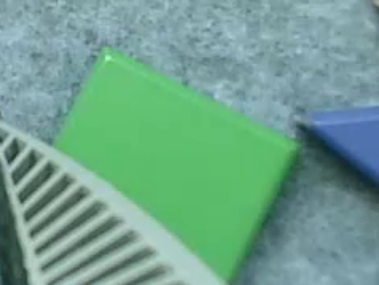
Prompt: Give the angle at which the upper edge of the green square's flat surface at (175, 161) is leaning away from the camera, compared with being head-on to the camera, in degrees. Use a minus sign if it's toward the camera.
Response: -7

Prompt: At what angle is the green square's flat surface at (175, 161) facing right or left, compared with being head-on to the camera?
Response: right by 1 degree

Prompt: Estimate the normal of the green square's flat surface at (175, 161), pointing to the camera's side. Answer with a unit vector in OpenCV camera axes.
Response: [0.04, 0.10, -0.99]

